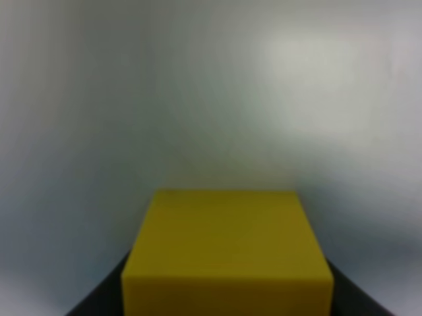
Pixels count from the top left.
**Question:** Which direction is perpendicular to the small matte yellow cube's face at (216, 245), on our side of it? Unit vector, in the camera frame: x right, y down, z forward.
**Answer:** [0.01, -0.91, -0.42]

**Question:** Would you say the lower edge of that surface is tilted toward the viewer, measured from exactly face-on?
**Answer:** yes

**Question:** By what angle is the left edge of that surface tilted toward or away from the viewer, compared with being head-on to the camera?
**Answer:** 2° toward the viewer

